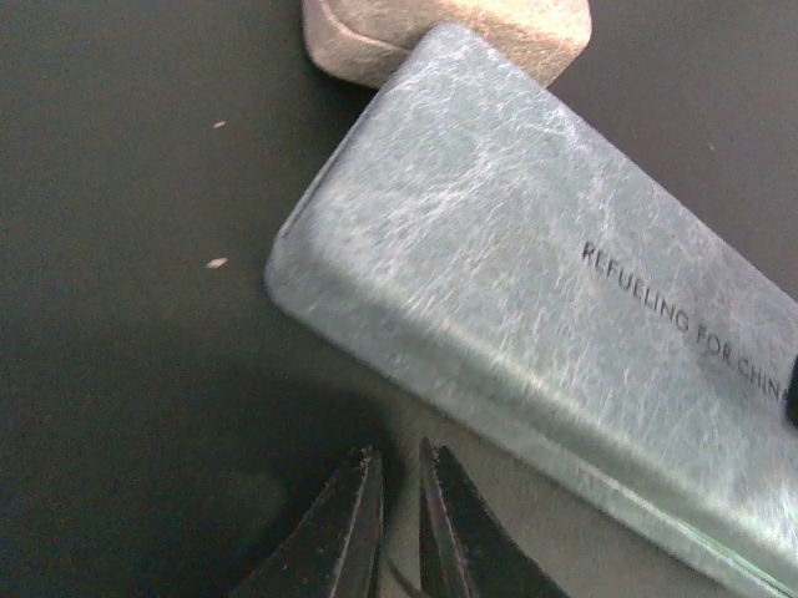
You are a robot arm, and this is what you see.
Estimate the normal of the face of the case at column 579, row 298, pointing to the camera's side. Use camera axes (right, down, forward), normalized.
(0.42, -0.27, -0.87)
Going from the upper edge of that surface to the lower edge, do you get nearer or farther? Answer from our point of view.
nearer
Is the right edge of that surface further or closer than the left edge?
further
